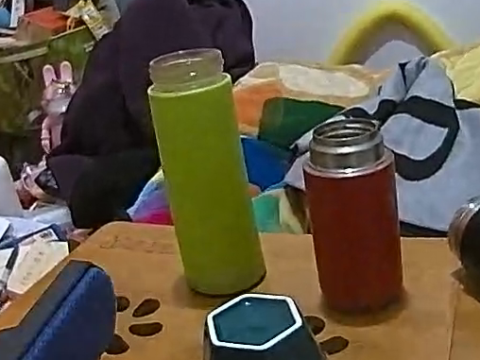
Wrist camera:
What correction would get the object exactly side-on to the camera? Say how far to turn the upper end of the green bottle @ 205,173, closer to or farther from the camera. turn it farther from the camera by 21°
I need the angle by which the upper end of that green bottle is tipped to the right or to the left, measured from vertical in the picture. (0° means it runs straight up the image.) left by 13°
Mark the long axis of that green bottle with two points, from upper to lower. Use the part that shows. 178,51 and 236,294
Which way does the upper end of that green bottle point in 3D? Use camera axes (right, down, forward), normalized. x=-0.20, y=-0.91, z=-0.36
